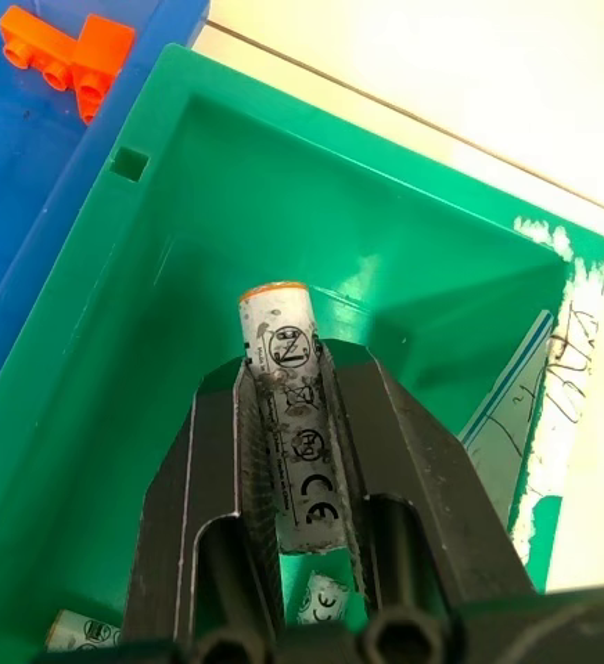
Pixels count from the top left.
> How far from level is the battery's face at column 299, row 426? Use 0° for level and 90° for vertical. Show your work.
Normal (right, down, forward): [0.02, -0.29, -0.96]
Up: [0.38, -0.22, -0.90]
Result: 22 degrees.
